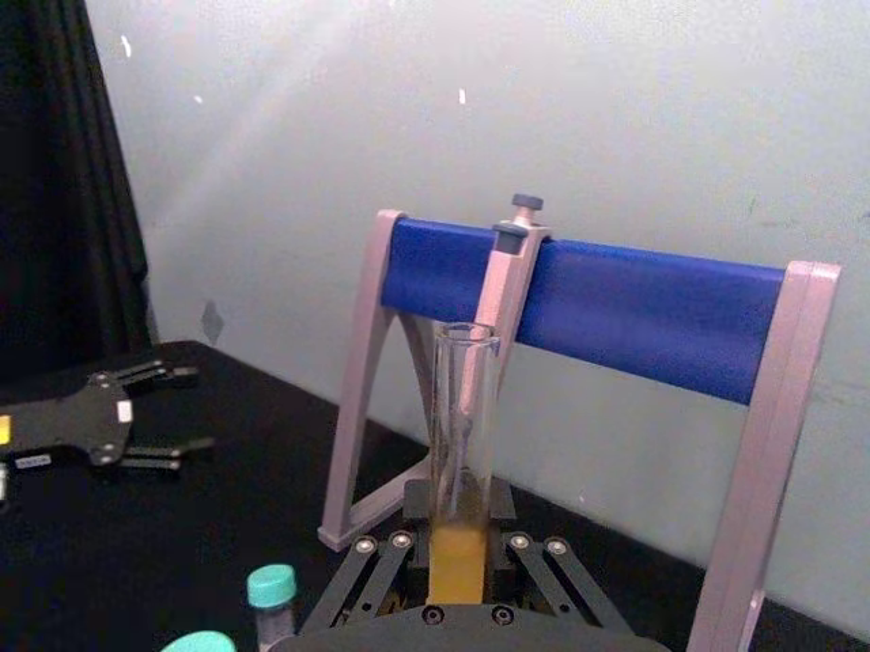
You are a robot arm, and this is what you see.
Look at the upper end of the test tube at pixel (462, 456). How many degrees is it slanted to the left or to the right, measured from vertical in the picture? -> To the right by 2°
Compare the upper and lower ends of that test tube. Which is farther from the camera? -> The lower end
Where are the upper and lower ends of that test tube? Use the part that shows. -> (467, 323) and (457, 604)
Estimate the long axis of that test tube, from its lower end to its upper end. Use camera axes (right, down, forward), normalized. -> [0.02, -0.97, -0.25]
